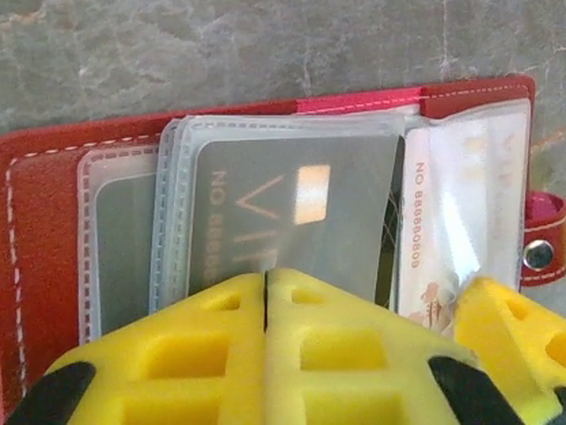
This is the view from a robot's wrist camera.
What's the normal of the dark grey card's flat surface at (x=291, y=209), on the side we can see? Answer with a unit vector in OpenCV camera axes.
(0.62, 0.25, -0.75)
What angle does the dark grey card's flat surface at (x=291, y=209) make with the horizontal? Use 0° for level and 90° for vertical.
4°
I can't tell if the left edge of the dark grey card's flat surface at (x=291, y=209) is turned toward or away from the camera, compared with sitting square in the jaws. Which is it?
toward
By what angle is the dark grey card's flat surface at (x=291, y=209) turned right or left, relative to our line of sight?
40° right
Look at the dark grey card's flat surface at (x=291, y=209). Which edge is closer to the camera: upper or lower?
upper
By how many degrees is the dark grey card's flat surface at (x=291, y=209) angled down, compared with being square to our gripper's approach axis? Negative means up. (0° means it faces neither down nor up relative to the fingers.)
-18
